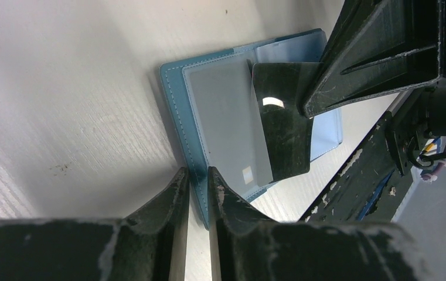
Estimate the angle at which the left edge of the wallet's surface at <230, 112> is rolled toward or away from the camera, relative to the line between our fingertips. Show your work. Normal (right, down, forward): [0.59, 0.06, -0.80]
Line between the fingertips: [1.00, -0.01, 0.09]
Result: Toward by 31 degrees.
